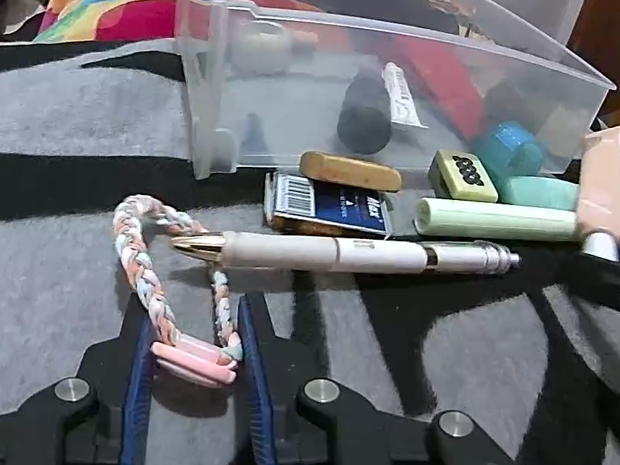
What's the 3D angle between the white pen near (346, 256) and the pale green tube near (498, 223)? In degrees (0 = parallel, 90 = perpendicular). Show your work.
Ends: left (171, 247); right (520, 259)
Axis, right to left (right, down, forward): (-0.94, -0.06, -0.33)
Other ends: right (580, 229); left (415, 216)
Other axis, left to right: (0.96, 0.07, 0.26)
Result: 4°

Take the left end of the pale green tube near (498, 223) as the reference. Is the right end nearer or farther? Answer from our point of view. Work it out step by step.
Ends: right (580, 229); left (415, 216)
Axis, left to right (right, down, forward): (0.96, 0.07, 0.26)
Result: farther

